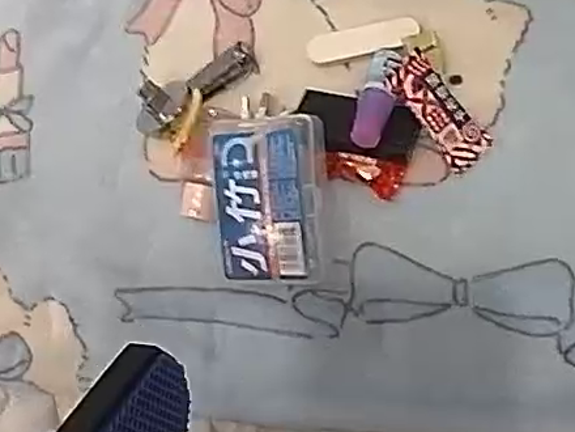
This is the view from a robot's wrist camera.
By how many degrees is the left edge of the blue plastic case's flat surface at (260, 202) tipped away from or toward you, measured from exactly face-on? away by 21 degrees
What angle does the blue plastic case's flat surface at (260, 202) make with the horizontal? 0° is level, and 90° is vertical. 17 degrees
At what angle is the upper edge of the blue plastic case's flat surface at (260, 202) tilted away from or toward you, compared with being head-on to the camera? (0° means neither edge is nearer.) toward by 7 degrees
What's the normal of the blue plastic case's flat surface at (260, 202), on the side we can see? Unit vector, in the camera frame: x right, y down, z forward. (-0.33, 0.14, -0.93)
